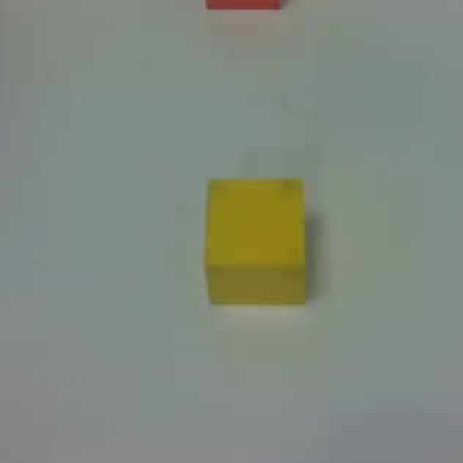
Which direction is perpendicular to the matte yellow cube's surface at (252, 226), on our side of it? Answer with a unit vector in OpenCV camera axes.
[-0.05, -0.47, -0.88]

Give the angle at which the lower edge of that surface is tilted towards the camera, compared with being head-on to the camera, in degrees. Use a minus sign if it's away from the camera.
28

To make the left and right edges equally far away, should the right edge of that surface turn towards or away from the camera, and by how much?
turn it 2 deg away from the camera

